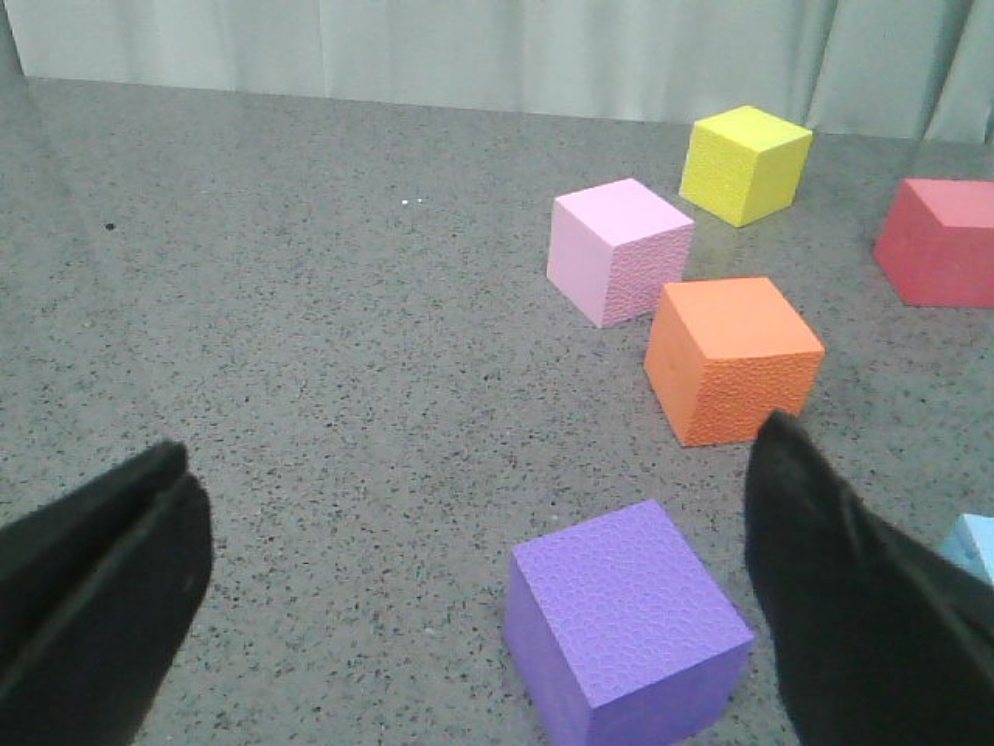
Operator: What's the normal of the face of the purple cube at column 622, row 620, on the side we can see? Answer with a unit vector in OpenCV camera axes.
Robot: x=0.03, y=-0.74, z=-0.67
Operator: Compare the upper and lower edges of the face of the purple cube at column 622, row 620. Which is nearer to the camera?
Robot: lower
